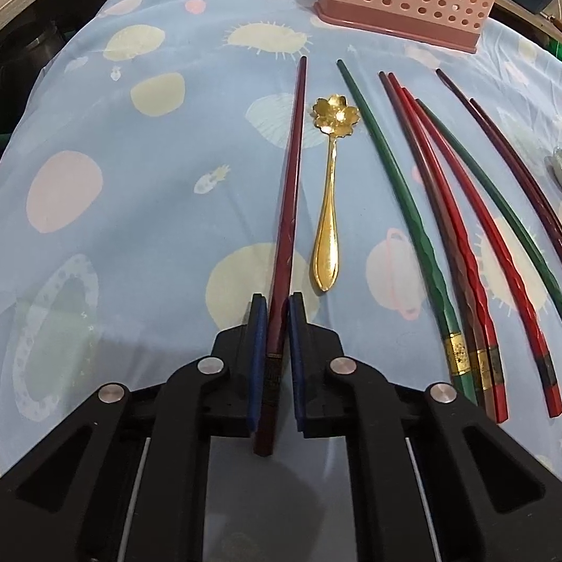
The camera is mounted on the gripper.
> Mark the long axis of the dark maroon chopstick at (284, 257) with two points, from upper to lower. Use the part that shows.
(302, 56) and (263, 456)
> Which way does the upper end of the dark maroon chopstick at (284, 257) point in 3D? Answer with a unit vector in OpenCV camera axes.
(0.09, -0.93, 0.36)
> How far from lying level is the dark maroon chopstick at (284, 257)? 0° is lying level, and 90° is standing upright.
1°.
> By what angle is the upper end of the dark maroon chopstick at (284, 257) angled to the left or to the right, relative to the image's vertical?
5° right.
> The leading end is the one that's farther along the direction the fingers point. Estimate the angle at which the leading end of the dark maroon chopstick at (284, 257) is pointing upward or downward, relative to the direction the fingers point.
42° up.
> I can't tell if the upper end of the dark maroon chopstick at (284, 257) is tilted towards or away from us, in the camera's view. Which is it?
Away.
